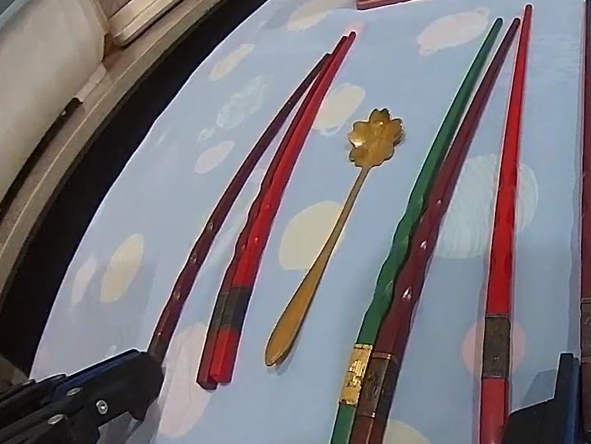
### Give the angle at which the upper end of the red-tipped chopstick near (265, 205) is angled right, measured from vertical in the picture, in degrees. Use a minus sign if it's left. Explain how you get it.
Ends: upper (352, 32); lower (211, 390)
Result: 22

